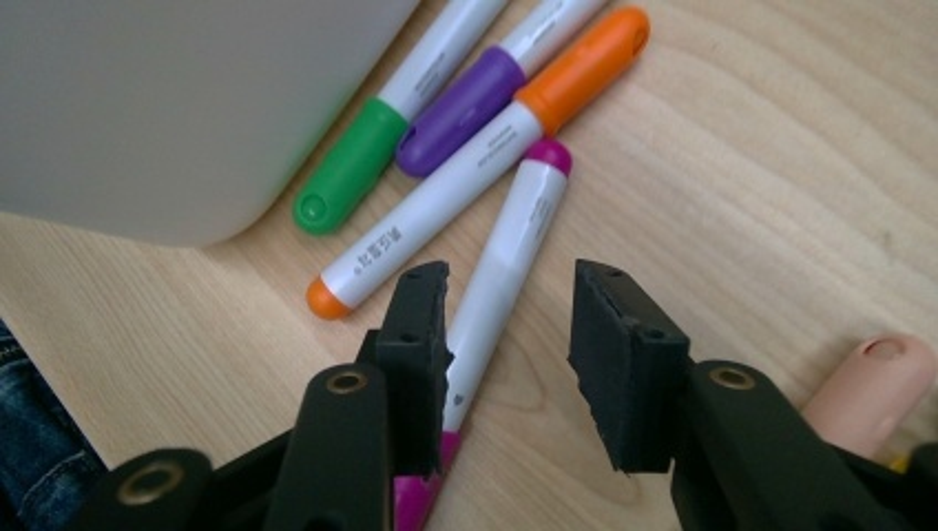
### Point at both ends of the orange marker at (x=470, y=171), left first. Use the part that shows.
(x=313, y=311) and (x=645, y=15)

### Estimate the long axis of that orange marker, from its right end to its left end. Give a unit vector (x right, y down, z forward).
[-0.75, 0.66, 0.03]

